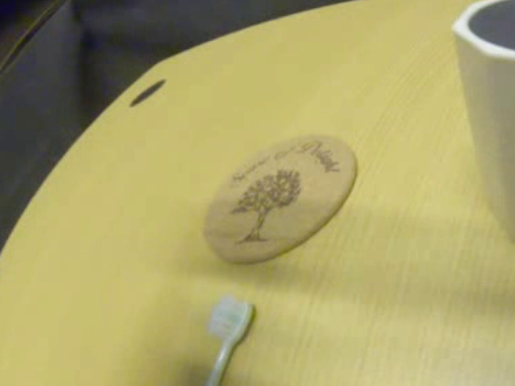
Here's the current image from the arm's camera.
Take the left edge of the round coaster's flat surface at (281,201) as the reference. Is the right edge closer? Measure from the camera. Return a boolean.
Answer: True
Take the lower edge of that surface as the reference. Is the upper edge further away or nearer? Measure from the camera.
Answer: Further away.
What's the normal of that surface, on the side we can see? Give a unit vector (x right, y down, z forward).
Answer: (-0.54, -0.62, -0.57)
